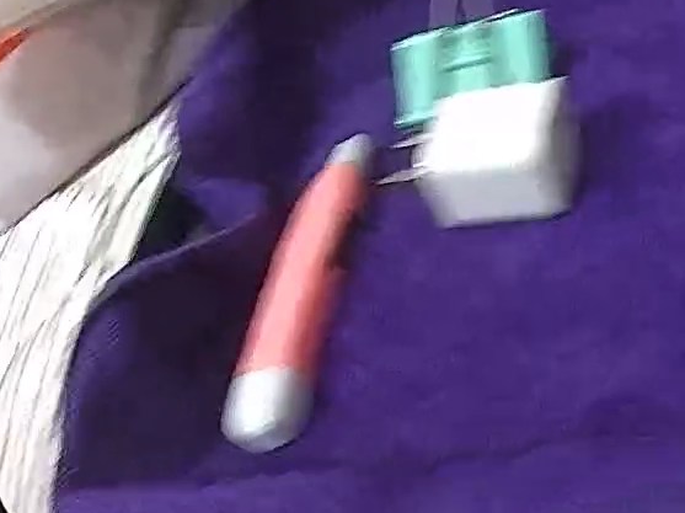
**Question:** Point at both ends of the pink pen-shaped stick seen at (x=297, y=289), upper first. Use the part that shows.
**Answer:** (x=354, y=131) and (x=257, y=452)

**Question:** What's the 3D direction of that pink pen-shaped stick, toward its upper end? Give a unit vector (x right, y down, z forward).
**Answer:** x=0.24, y=-0.79, z=0.56

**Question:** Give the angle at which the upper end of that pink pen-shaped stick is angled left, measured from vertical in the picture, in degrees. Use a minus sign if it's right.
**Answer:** -17

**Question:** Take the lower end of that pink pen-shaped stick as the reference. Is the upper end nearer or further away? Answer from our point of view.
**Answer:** further away

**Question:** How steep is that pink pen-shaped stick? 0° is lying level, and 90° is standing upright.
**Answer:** 1°

